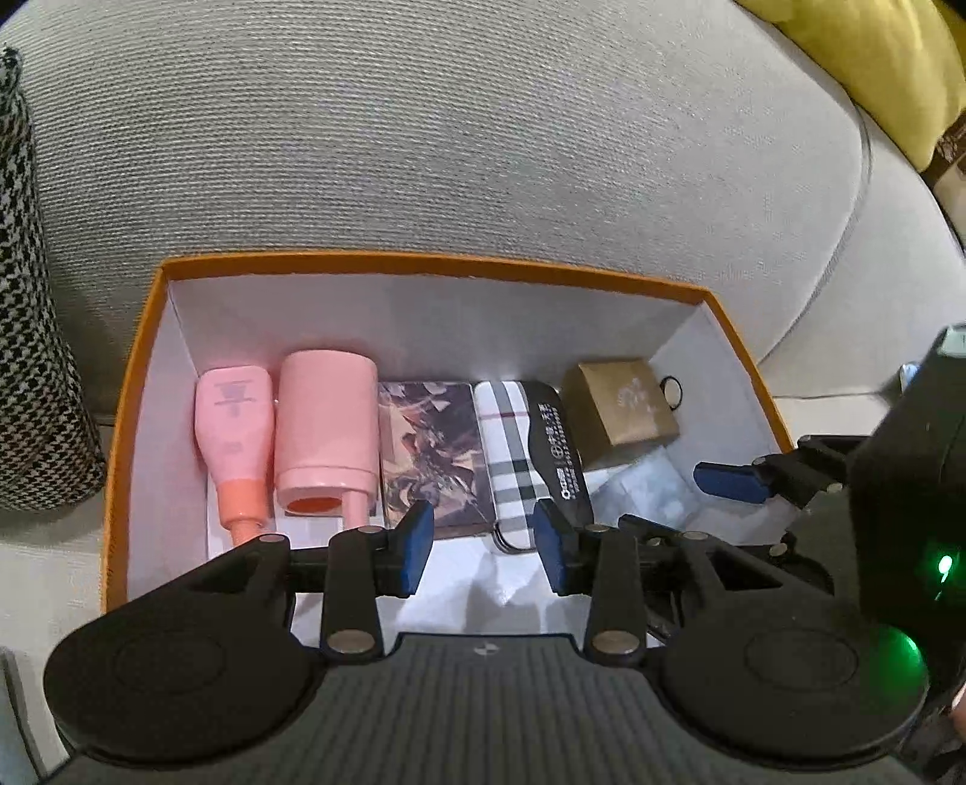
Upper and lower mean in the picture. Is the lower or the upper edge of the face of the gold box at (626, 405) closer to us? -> the lower edge
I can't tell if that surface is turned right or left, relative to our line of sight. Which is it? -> right
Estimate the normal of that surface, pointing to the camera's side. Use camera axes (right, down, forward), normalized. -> (0.24, -0.50, -0.83)
